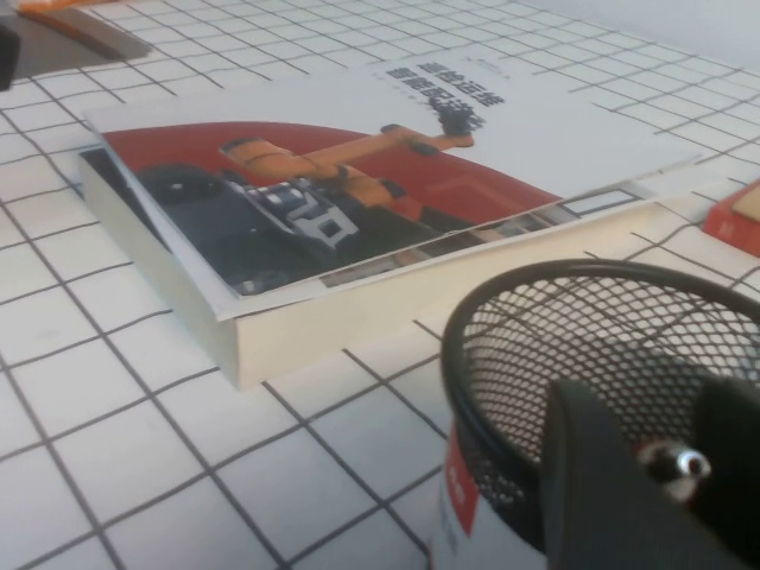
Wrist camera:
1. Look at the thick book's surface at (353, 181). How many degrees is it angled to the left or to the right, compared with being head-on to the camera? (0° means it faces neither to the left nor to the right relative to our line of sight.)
right by 5 deg
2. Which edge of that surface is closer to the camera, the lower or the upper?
lower
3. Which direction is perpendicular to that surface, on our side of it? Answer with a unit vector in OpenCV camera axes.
(0.06, -0.81, -0.58)
